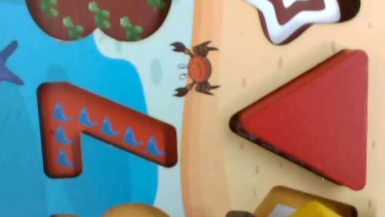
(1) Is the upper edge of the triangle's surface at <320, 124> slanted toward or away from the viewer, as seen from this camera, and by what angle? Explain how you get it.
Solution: Normal (right, down, forward): (0.04, 0.07, -1.00)
Result: toward by 6 deg
